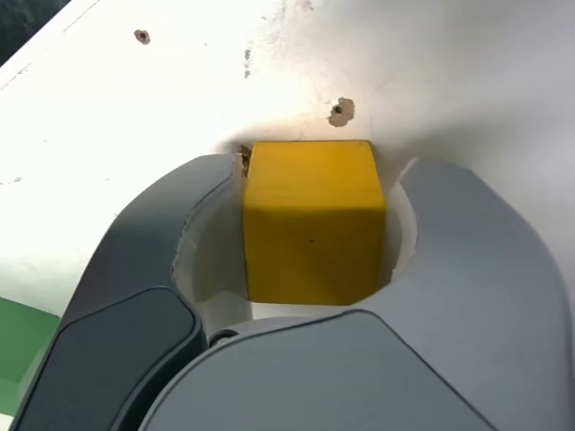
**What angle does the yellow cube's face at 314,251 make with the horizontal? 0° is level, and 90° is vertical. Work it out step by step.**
Normal (right, down, forward): [-0.04, 0.48, -0.88]
Up: [-0.04, 0.60, -0.80]
Result: 8 degrees.

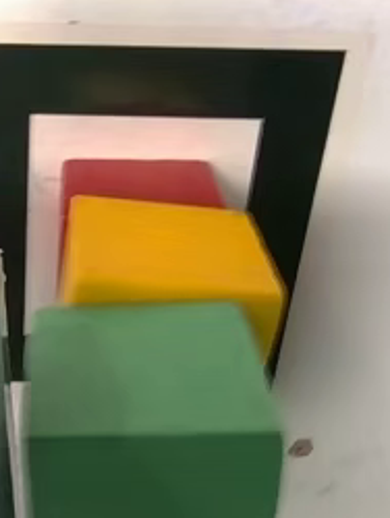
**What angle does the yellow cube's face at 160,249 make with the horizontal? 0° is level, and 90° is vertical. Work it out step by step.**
Normal (right, down, forward): [0.15, -0.87, -0.48]
Up: [0.14, 0.45, -0.88]
Result: 87 degrees.

